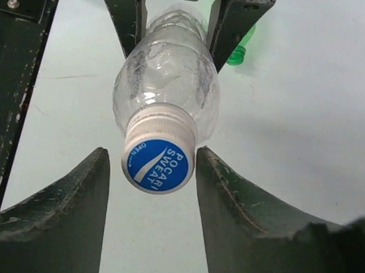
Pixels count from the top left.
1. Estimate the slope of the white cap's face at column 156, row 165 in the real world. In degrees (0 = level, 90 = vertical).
48 degrees.
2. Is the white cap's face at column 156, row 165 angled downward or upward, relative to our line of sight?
Downward.
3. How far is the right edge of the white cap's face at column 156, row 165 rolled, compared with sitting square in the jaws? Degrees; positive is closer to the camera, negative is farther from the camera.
3
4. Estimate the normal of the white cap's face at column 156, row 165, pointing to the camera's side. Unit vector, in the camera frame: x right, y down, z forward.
(0.02, 0.47, -0.88)
